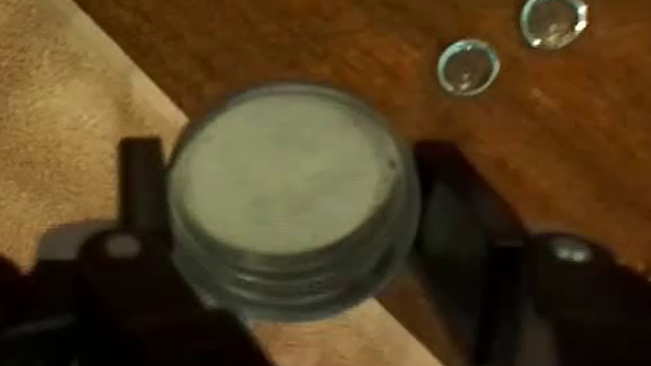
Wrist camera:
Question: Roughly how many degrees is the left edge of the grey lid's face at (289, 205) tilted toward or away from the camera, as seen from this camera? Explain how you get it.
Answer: Normal (right, down, forward): x=0.08, y=0.29, z=-0.95
Result: 3 degrees toward the camera.

